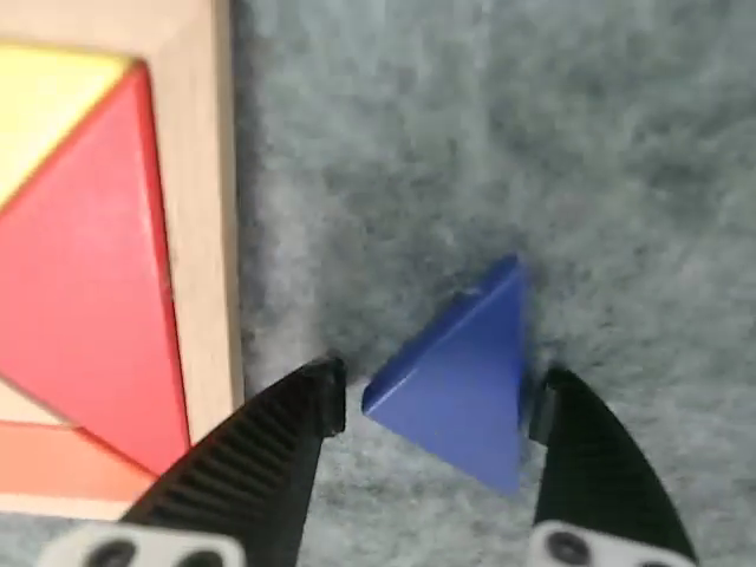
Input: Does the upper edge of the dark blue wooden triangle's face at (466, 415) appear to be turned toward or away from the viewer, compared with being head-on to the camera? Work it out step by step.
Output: Normal (right, down, forward): x=0.02, y=0.57, z=-0.82
Result: toward the viewer
